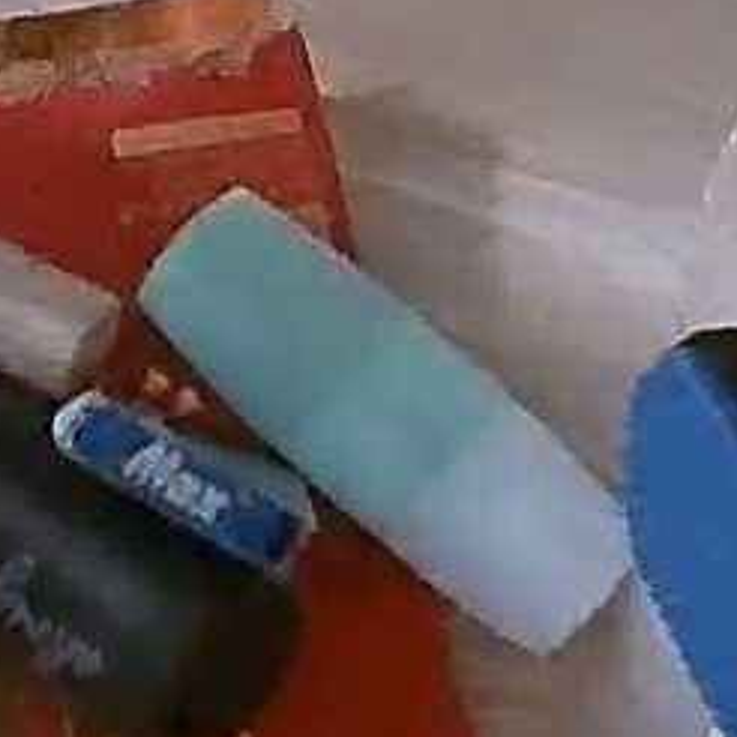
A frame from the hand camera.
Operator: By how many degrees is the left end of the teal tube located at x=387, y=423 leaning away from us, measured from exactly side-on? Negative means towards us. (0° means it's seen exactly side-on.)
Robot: -2
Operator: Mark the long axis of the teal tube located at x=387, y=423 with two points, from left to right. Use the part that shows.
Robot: x=173, y=232 and x=600, y=610
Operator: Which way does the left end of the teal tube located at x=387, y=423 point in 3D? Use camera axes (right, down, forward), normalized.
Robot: (-0.75, -0.67, -0.01)
